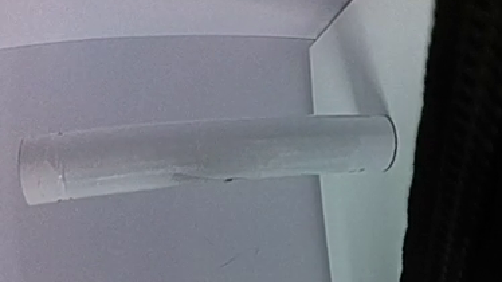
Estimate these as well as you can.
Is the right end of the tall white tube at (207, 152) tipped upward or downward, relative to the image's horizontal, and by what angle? 4 degrees upward.
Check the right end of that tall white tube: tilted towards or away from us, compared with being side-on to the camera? Away from us.
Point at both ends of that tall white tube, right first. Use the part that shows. (395, 144) and (19, 174)
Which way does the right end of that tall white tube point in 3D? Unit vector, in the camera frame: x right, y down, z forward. (0.97, -0.04, 0.24)
